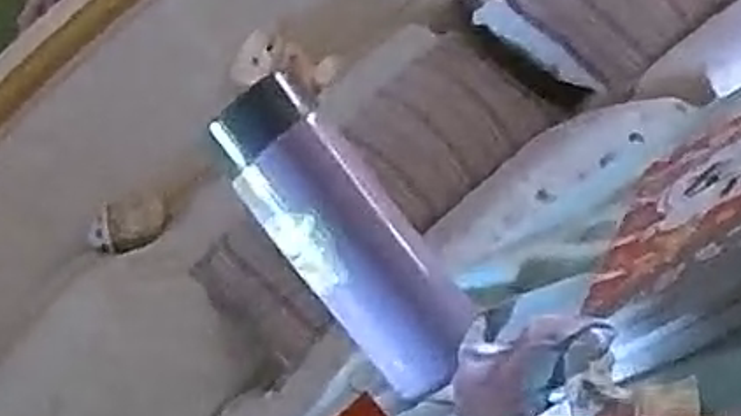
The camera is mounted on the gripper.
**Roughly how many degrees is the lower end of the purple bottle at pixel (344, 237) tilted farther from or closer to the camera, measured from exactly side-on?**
farther from the camera by 1 deg

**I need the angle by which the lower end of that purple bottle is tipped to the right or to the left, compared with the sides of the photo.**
to the right by 37 deg

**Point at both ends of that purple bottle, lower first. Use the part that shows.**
(453, 379) and (241, 93)

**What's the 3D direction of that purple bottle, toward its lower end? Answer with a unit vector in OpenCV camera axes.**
(0.61, 0.79, 0.01)

